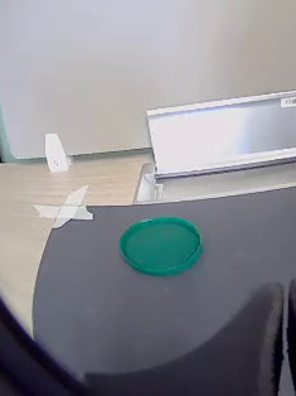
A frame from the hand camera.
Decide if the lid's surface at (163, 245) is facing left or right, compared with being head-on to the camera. left
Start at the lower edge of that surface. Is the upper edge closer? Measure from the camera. no
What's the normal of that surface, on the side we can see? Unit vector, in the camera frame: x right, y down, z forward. [-0.24, -0.83, -0.50]
